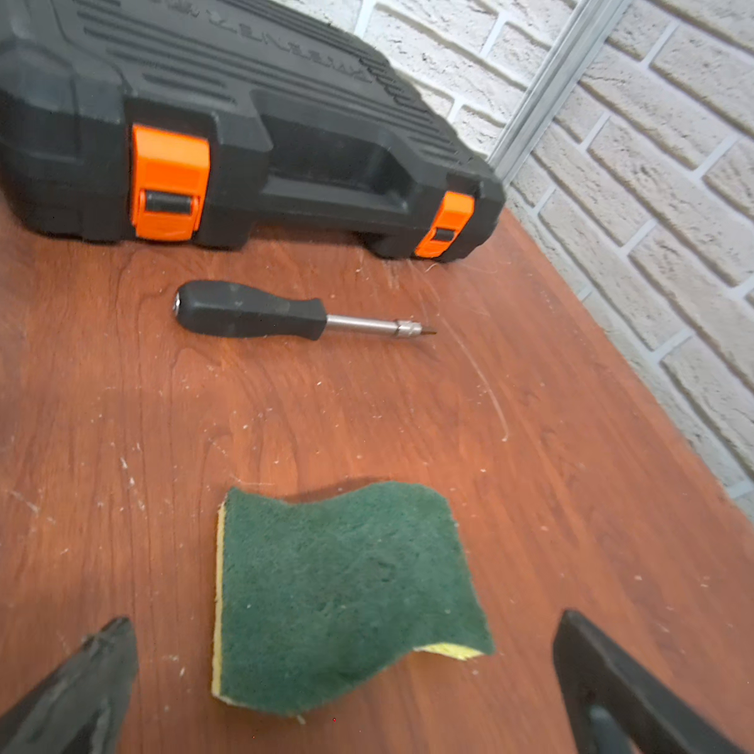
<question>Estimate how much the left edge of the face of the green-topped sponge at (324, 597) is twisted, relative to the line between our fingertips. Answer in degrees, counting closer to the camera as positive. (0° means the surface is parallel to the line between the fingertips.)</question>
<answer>22</answer>
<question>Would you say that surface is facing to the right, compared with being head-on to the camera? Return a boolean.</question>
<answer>True</answer>
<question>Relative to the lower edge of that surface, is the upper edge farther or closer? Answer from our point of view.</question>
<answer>Farther.</answer>
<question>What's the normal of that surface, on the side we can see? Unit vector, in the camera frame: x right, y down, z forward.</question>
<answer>x=0.42, y=-0.61, z=-0.67</answer>
